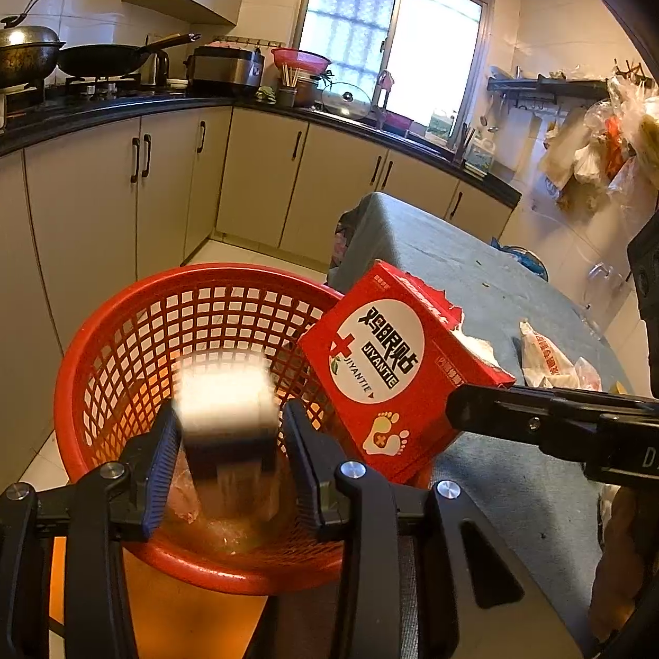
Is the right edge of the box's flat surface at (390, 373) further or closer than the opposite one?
closer
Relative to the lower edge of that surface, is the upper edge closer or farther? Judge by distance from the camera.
farther
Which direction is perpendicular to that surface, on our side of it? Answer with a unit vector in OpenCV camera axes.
x=-0.53, y=-0.36, z=-0.77
